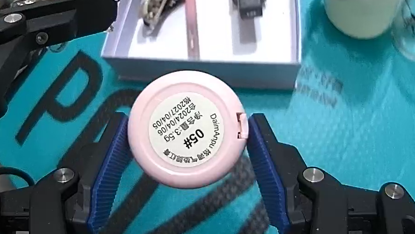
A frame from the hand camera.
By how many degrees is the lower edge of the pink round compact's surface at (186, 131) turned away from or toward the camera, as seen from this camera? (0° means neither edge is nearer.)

Toward by 4°.

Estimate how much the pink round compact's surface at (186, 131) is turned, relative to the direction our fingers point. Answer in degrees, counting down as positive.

-37

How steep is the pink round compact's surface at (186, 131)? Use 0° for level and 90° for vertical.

13°.

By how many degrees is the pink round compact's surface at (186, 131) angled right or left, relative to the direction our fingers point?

Left by 8°.

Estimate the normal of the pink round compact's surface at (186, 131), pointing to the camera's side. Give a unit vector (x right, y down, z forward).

[-0.04, -0.12, -0.99]

